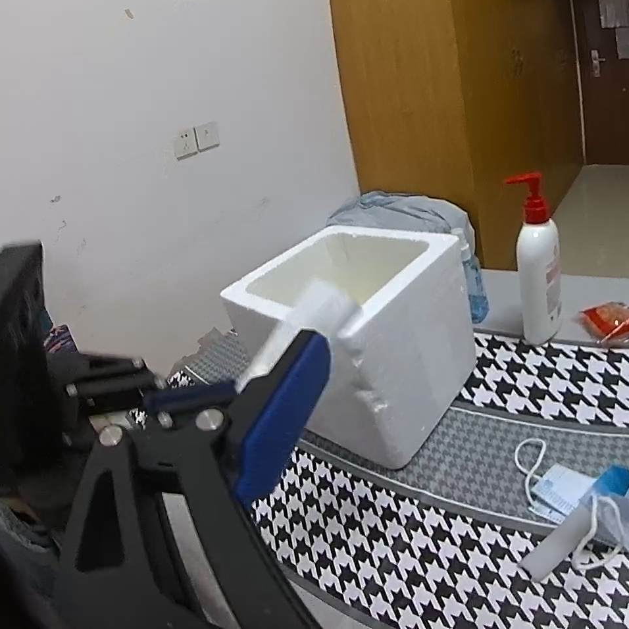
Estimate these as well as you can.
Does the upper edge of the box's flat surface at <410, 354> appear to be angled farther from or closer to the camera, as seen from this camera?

closer

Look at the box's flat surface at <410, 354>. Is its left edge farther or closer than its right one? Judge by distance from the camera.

closer

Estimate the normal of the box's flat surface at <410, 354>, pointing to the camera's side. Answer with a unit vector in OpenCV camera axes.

x=0.66, y=0.18, z=-0.73

